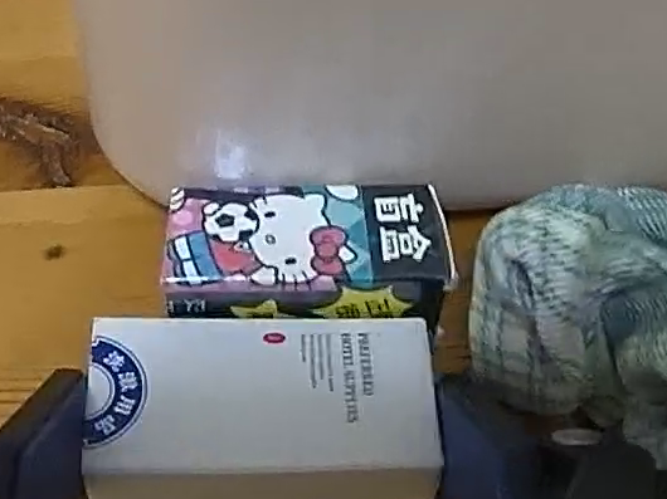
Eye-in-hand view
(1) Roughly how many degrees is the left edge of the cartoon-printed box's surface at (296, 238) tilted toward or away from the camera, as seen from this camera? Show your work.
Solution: Normal (right, down, forward): [0.07, -0.64, -0.77]
Result: 3 deg toward
